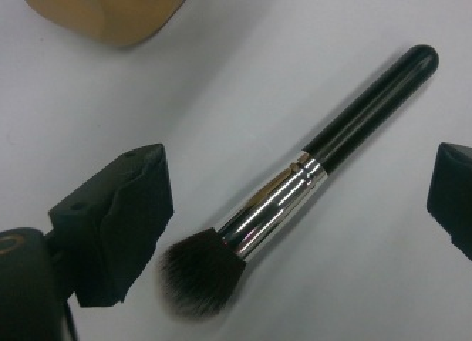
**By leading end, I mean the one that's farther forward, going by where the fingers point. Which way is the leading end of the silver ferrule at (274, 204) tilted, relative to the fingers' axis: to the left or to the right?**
Right.

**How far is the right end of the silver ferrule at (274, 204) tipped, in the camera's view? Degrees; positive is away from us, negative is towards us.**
5

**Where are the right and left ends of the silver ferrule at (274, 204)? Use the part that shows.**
(318, 163) and (229, 248)

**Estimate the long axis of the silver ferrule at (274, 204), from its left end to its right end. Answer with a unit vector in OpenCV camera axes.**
[0.73, -0.68, 0.07]

